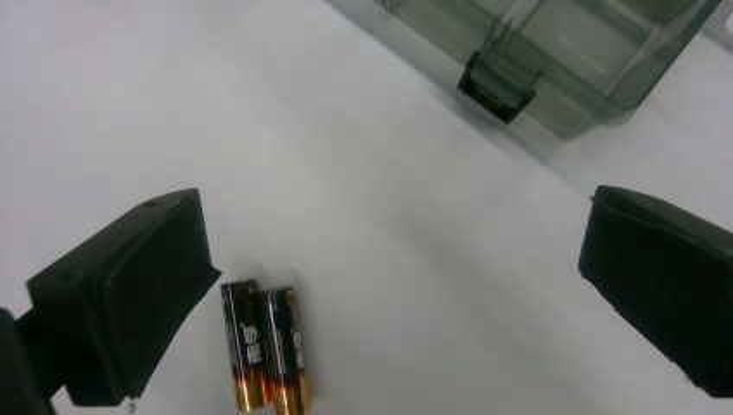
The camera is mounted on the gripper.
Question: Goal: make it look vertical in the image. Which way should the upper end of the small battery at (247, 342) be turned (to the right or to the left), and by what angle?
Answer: Turn it right by 7 degrees.

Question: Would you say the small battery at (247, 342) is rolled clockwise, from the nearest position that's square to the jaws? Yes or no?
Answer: No.

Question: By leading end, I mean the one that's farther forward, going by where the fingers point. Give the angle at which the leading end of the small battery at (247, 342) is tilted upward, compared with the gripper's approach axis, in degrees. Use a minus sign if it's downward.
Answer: 67

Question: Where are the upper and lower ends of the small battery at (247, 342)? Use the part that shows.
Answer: (239, 281) and (255, 409)

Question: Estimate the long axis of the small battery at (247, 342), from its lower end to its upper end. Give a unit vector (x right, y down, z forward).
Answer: x=-0.15, y=-0.98, z=0.09

